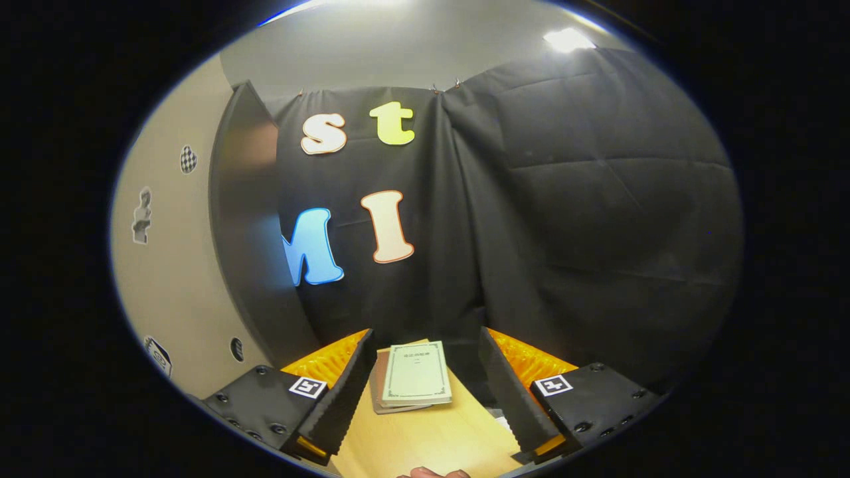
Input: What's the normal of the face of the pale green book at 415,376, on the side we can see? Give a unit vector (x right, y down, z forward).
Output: x=-0.18, y=-0.94, z=-0.30
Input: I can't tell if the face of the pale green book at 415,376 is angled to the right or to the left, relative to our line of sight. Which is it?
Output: To the left
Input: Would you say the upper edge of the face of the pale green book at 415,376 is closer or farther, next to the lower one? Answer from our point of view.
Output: Farther
